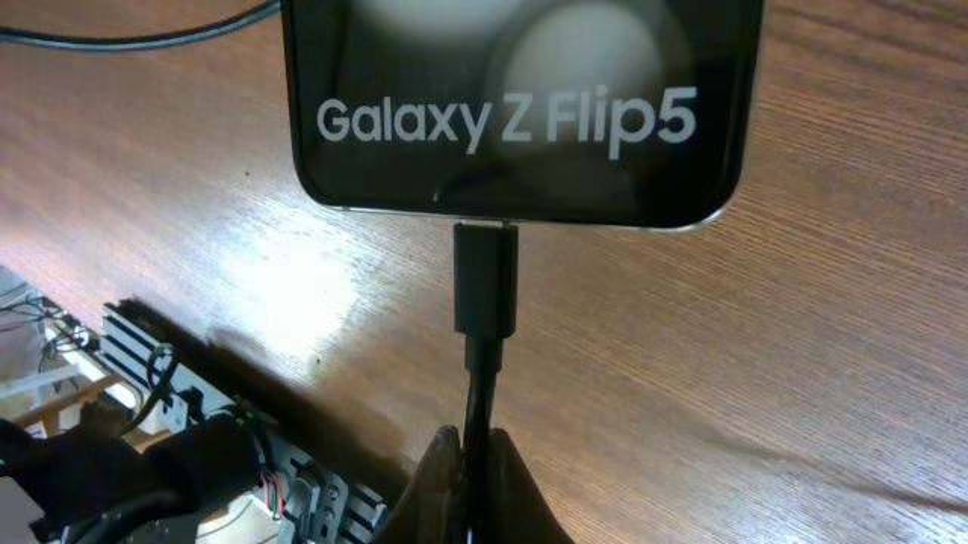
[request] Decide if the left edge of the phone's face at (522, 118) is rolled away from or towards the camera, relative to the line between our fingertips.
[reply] away
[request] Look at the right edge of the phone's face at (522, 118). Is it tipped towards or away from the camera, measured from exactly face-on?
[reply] towards
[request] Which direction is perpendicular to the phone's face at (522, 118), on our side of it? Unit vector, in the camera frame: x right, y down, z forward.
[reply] (-0.33, 0.24, -0.91)
